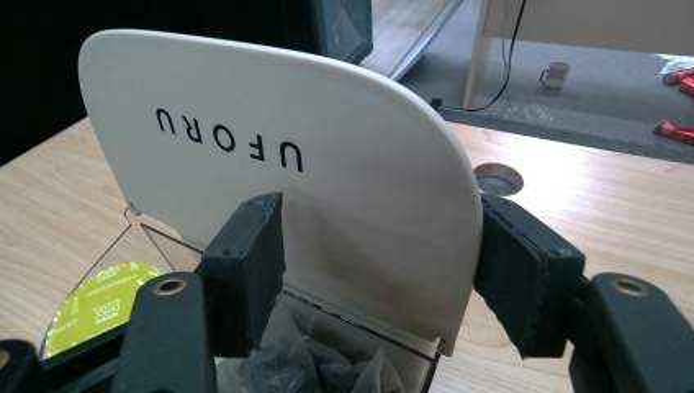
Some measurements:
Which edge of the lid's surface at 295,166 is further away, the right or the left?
The left edge.

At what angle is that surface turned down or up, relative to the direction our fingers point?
17° down.

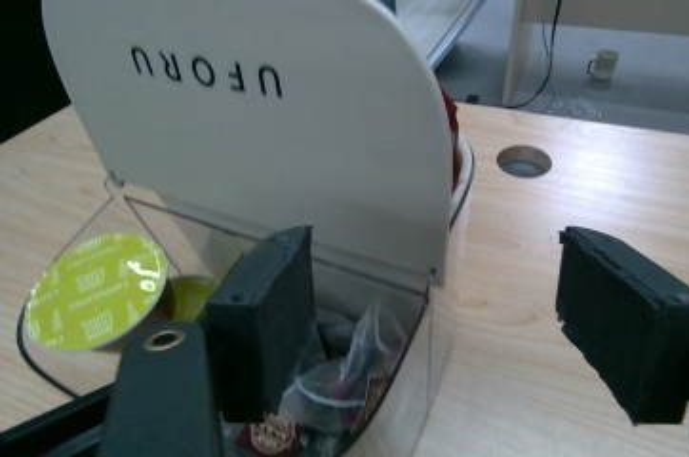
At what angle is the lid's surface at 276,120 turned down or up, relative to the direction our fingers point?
23° down.

